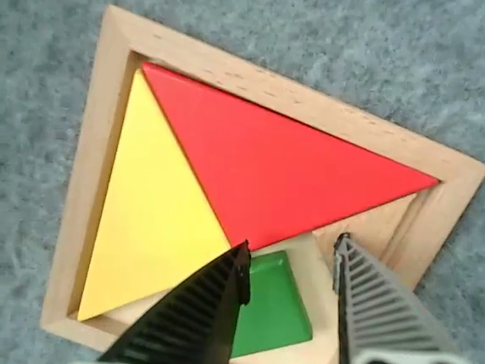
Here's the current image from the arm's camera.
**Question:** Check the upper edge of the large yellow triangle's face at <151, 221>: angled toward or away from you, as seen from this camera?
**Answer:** toward me

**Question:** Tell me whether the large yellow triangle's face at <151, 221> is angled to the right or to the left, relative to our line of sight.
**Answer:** to the left

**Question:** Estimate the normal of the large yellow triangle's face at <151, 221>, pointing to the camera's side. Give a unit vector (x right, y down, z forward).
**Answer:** (-0.18, 0.29, -0.94)

